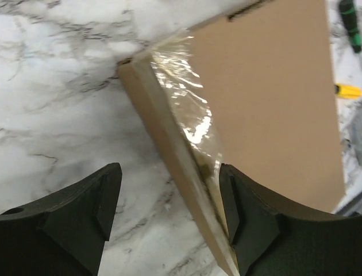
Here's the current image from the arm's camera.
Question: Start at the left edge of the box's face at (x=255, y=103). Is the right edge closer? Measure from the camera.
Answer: No

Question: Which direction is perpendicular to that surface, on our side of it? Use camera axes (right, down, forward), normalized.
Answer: x=0.53, y=0.16, z=-0.83

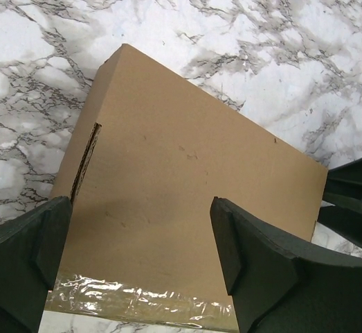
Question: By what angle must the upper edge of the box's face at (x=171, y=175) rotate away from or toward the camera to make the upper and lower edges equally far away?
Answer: Turn it 2 degrees away from the camera

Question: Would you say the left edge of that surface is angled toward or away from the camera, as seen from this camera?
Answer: Toward

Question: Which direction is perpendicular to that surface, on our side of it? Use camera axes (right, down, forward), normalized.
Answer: x=0.56, y=0.00, z=-0.83

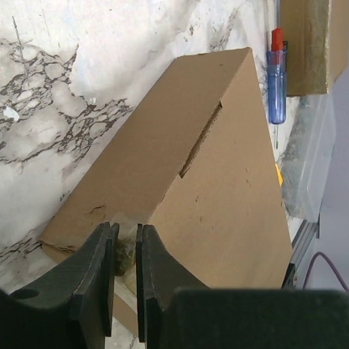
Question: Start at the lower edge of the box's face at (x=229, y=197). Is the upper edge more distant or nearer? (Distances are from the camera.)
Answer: Nearer

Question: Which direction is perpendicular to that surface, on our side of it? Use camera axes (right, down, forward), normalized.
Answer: x=0.84, y=0.08, z=-0.53

